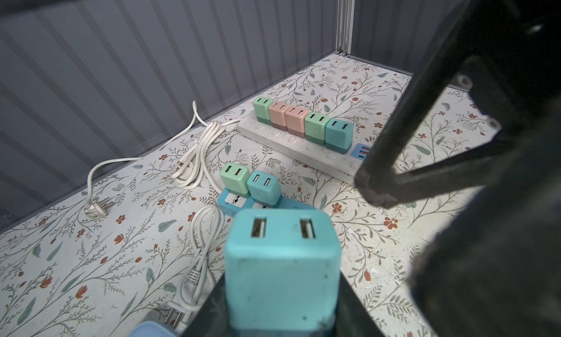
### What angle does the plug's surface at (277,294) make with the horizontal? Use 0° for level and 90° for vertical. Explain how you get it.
Normal (right, down, forward): (-0.01, 0.25, -0.97)
Up: (-0.15, -0.65, -0.74)
Result: 56°

